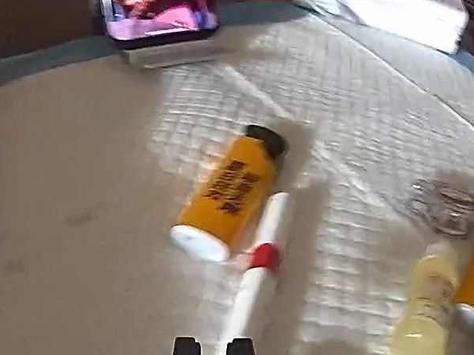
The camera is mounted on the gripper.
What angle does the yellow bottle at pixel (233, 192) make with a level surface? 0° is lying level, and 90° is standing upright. 1°
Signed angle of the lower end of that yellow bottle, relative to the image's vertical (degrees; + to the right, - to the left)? -32
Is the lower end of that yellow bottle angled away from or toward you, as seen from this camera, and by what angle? Toward me by 45°
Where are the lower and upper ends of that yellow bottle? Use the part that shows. (194, 255) and (272, 129)
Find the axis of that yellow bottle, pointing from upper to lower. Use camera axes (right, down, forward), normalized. x=-0.37, y=0.59, z=-0.72
